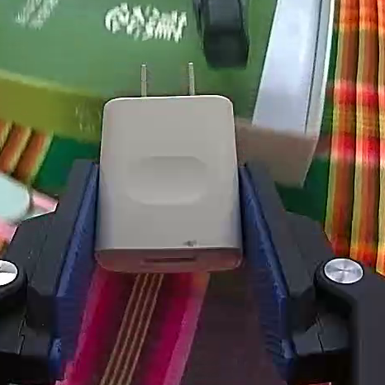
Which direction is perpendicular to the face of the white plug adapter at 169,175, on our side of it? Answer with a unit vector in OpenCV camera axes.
[-0.03, -0.37, -0.93]
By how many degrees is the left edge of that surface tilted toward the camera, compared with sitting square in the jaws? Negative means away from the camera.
-5
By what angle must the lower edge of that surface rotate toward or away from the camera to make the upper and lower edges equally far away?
turn it 24 degrees away from the camera
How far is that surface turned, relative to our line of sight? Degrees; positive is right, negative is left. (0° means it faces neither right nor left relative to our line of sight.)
-4
